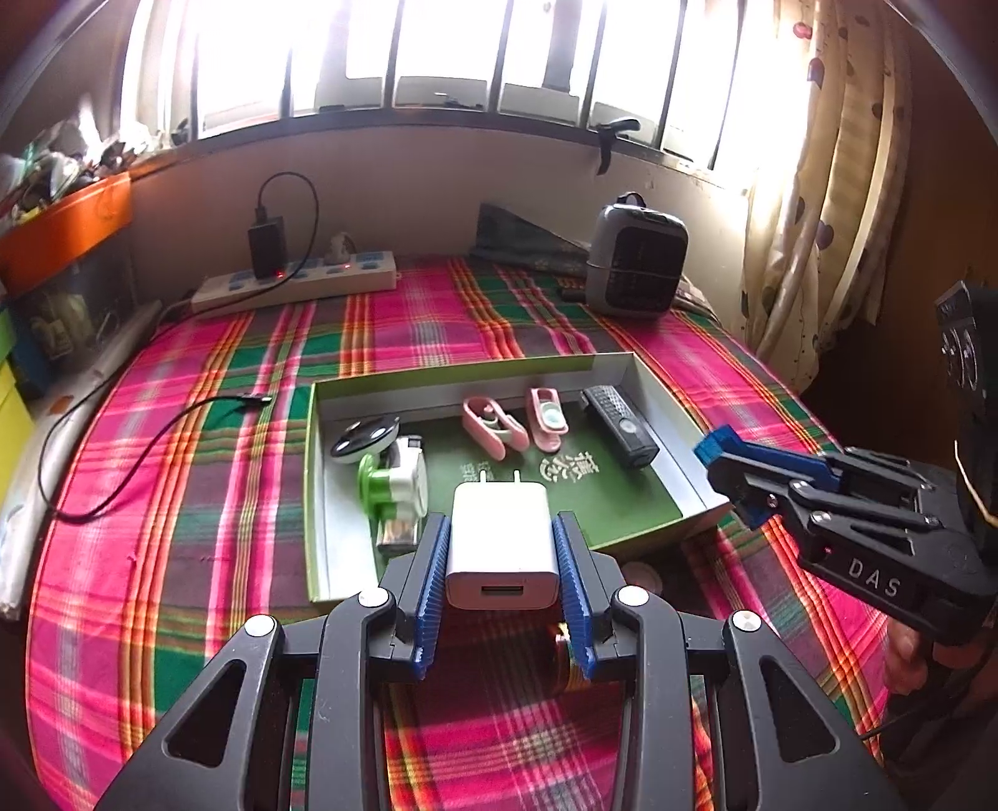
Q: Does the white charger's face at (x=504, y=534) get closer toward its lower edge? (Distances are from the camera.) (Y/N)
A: Y
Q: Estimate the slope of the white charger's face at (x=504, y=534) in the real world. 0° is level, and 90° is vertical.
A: 11°.
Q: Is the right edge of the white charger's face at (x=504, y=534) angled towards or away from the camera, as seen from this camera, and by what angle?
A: 1° away from the camera.
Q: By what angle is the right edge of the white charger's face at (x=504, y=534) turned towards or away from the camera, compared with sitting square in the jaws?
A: 1° towards the camera.
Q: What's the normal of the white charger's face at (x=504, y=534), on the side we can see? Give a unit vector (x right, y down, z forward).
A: x=0.00, y=-0.85, z=-0.53
